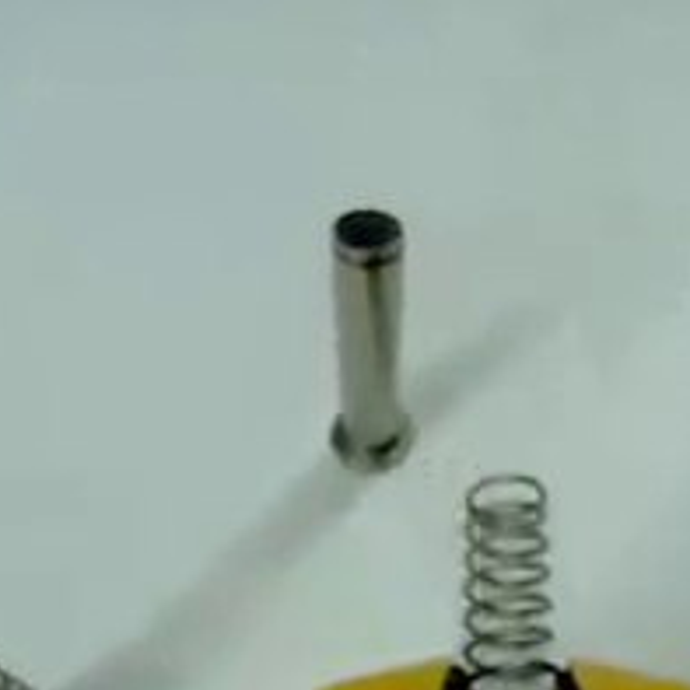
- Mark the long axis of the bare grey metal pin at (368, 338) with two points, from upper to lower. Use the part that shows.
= (364, 208) and (374, 467)
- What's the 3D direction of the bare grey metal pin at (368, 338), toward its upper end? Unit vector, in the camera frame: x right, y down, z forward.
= (-0.05, -0.66, -0.75)
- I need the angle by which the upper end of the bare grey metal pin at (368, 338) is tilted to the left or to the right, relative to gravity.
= left by 1°
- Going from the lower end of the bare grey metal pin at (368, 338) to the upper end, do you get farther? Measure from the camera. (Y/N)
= N
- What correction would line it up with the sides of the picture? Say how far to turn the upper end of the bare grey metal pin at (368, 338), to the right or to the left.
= turn it right by 2°
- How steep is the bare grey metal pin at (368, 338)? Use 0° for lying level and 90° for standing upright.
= 89°
